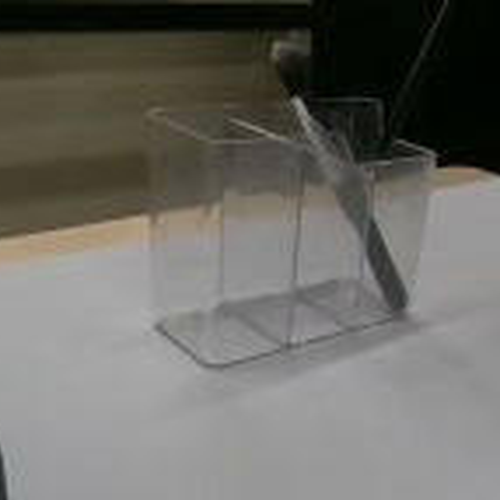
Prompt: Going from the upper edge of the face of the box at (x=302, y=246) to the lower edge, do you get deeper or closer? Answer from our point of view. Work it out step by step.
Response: Normal (right, down, forward): (0.54, 0.32, -0.77)
Result: deeper

